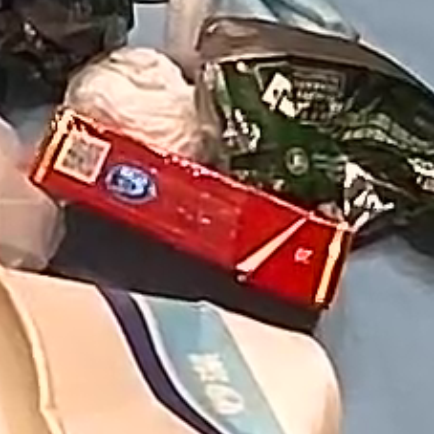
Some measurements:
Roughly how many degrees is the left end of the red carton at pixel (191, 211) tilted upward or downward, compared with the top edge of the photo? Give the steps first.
Ends: left (40, 141); right (341, 283)
Result: 25° upward
